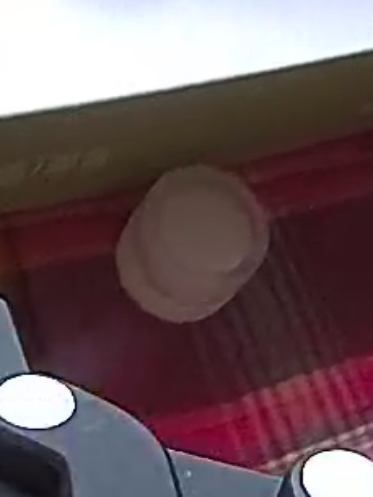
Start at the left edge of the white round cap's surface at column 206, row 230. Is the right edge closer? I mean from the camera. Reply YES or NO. NO
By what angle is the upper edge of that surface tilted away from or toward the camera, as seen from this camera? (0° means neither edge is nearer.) away by 27°
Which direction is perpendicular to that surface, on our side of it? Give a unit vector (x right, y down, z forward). x=0.36, y=-0.40, z=-0.84
